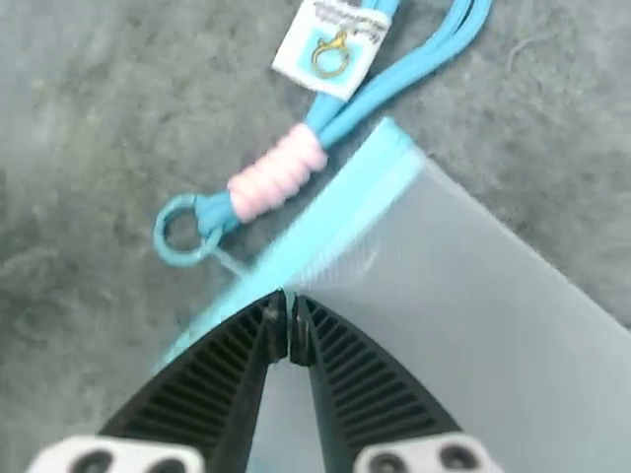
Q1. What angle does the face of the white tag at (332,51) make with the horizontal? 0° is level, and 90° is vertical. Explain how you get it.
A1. Normal (right, down, forward): [0.02, -0.01, -1.00]
Up: [0.13, 0.01, -0.99]
Result: 7°

